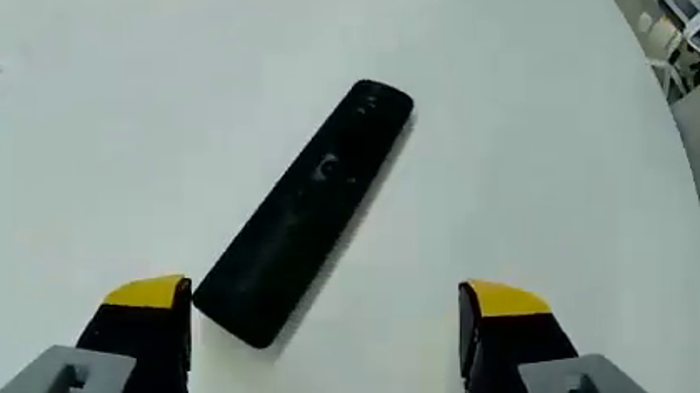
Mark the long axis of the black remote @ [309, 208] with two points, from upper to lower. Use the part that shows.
[393, 86] and [222, 326]
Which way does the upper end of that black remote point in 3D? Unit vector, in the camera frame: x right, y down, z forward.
[0.48, -0.76, 0.43]
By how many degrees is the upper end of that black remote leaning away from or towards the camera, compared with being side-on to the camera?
25° away from the camera
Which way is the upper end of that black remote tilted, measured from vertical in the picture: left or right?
right
